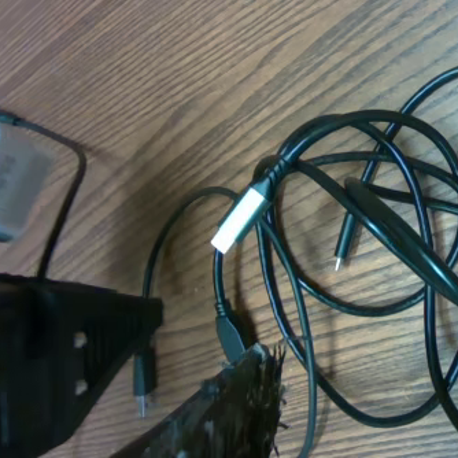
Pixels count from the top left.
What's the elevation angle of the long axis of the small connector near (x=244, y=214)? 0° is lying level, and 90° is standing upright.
6°
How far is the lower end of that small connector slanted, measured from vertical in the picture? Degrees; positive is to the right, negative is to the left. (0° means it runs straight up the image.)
-39
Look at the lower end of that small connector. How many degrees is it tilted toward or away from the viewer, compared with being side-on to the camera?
away from the viewer by 21°
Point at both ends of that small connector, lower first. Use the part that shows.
(x=216, y=249) and (x=270, y=181)
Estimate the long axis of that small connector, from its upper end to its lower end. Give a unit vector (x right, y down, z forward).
[-0.55, 0.74, 0.39]
